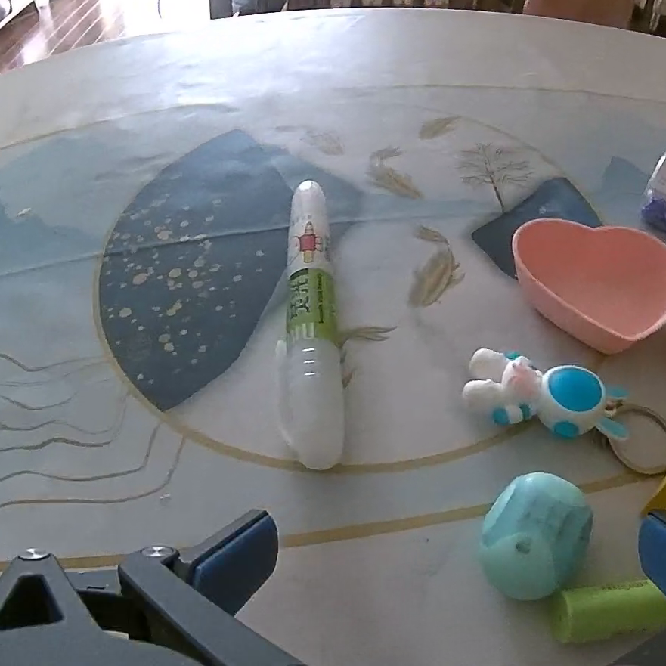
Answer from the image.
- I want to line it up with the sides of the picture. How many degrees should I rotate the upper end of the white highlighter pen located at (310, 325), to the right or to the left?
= Turn it right by 2°.
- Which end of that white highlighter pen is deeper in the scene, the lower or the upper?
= Upper.
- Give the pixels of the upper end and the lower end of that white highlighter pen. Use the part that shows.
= (308, 181) and (318, 470)
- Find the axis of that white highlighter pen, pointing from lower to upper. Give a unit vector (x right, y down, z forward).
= (-0.06, -0.79, 0.62)
